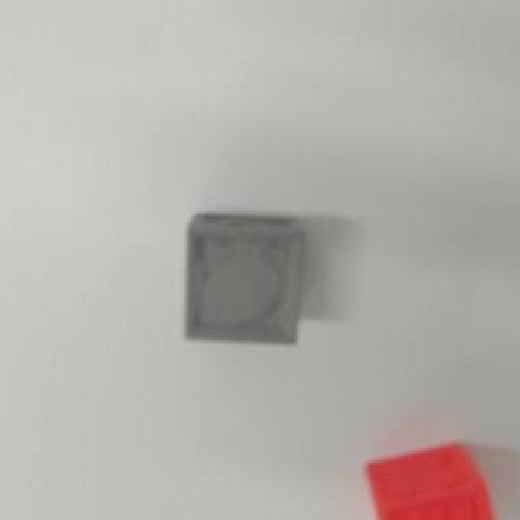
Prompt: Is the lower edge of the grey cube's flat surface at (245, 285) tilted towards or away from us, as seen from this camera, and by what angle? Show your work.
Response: Normal (right, down, forward): x=0.03, y=0.10, z=-0.99
Result: 8 degrees away from us

